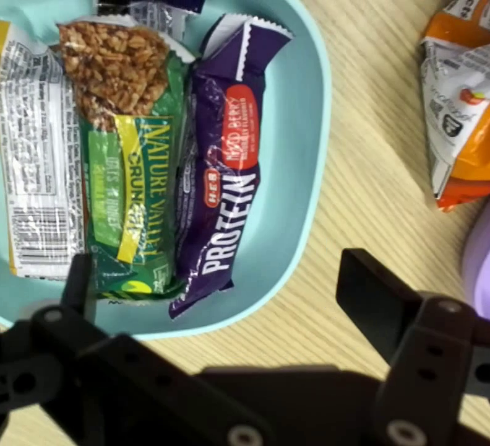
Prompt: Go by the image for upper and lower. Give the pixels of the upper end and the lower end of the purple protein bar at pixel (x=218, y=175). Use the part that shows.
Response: (x=239, y=14) and (x=199, y=323)

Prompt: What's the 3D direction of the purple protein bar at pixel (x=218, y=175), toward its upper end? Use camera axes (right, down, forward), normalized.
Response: x=0.14, y=-0.90, z=-0.40

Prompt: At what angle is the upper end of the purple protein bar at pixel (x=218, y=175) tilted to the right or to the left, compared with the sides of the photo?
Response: 7 deg right

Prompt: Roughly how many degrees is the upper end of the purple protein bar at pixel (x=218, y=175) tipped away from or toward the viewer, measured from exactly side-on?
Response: 20 deg toward

